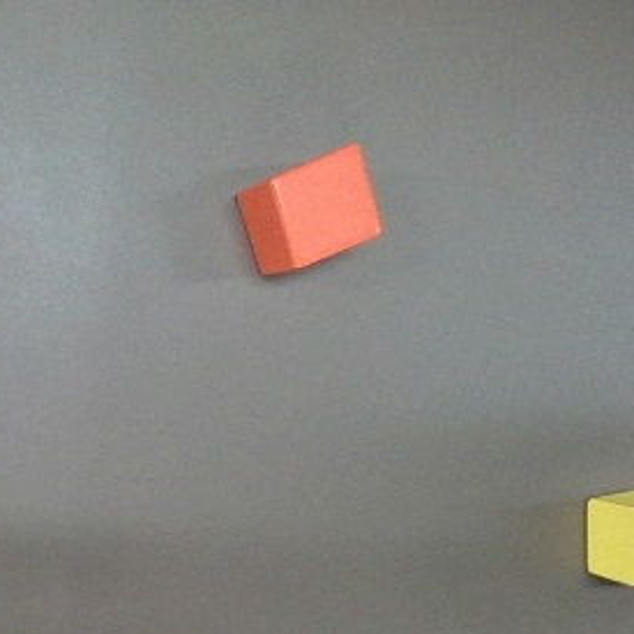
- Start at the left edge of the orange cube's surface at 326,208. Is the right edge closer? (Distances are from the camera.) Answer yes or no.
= No
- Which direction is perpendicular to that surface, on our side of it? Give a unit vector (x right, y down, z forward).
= (0.44, 0.03, -0.90)
